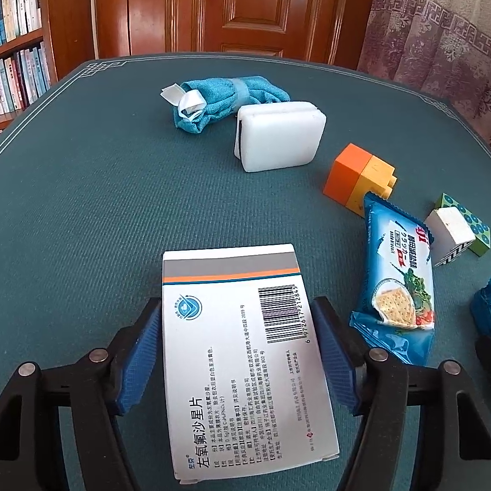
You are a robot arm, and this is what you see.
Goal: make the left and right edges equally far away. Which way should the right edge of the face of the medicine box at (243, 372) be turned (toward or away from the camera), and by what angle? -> Turn it 5° toward the camera
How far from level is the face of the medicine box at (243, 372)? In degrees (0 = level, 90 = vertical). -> 5°
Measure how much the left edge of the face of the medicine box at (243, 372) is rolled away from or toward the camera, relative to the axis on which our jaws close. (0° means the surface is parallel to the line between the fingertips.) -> 3° toward
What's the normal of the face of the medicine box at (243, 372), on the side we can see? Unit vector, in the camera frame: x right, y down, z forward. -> (0.09, -0.49, -0.86)
